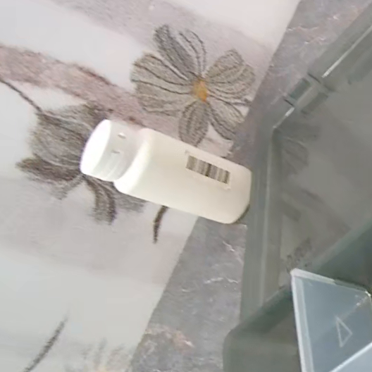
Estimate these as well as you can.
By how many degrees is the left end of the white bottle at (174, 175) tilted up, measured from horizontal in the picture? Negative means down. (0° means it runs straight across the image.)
20
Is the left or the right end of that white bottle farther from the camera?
the right end
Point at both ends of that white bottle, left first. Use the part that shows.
(86, 142) and (249, 202)
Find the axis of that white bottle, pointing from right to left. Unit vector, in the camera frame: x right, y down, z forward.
[-0.88, -0.35, -0.31]
